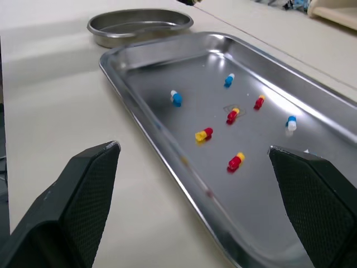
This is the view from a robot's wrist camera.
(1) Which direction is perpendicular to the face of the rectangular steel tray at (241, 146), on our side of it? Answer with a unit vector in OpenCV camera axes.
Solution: [0.07, -0.71, -0.71]
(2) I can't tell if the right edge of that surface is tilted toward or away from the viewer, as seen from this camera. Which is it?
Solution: Away.
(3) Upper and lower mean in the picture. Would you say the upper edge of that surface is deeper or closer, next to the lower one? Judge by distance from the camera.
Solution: Deeper.
